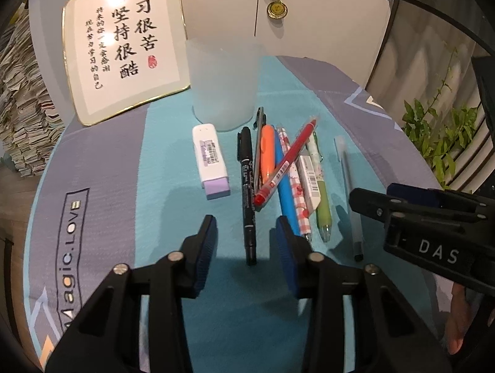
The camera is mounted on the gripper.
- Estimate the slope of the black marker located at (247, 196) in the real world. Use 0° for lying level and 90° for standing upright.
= 3 degrees
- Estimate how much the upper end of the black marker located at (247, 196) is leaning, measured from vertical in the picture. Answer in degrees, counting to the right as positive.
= -3
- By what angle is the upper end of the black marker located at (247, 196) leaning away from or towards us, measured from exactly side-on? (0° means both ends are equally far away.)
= Away by 31 degrees
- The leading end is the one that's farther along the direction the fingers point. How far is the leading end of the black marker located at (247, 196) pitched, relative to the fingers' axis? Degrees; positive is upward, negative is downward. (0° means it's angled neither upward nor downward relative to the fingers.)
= 41
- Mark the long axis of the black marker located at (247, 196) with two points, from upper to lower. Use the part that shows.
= (244, 127) and (251, 265)
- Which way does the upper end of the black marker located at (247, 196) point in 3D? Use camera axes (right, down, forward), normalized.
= (-0.04, -0.87, 0.50)
